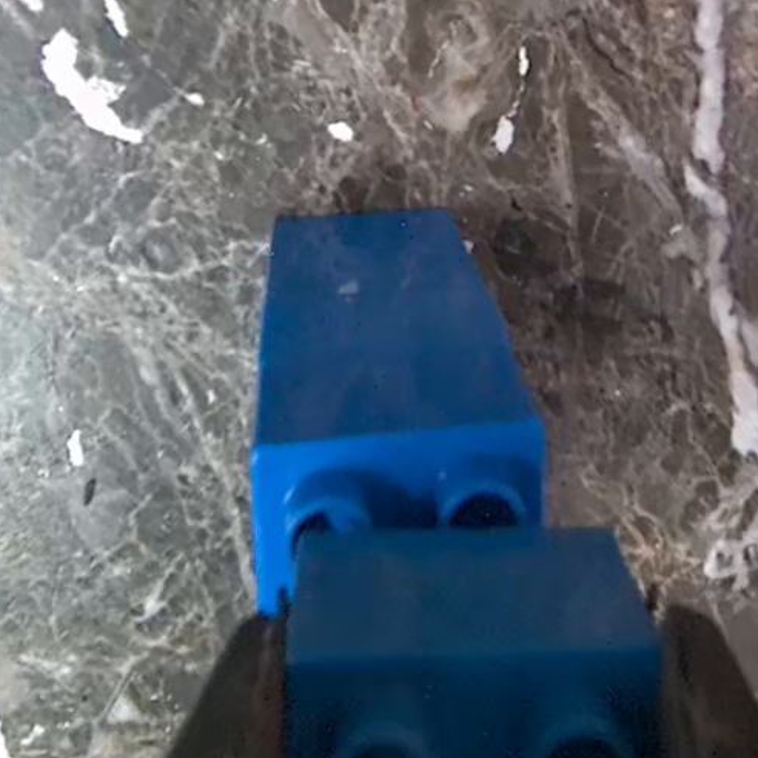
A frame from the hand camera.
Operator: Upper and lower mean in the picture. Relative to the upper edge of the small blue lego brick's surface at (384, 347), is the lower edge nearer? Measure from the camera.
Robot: yep
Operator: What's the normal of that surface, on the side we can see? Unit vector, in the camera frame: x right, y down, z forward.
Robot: (-0.05, -0.90, -0.44)
